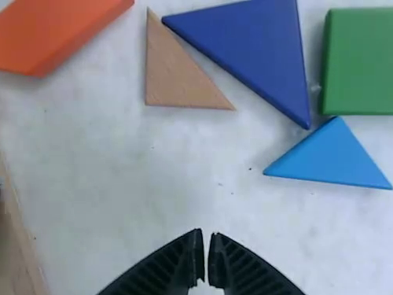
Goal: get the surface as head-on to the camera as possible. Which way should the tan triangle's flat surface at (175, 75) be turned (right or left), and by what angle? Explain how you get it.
Normal (right, down, forward): [-0.12, 0.11, -0.99]
Result: turn it right by 10 degrees
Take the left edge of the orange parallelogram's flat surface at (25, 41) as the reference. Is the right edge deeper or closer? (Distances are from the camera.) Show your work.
Normal (right, down, forward): [-0.12, 0.11, -0.99]
Result: closer
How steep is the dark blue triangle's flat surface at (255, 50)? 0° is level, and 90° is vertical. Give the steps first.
Normal (right, down, forward): [-0.14, 0.12, -0.98]
Up: [-0.14, 0.09, -0.99]
Result: 2 degrees
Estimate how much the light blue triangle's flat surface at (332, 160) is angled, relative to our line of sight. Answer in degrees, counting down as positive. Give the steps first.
Normal (right, down, forward): [-0.14, 0.05, -0.99]
Result: 5
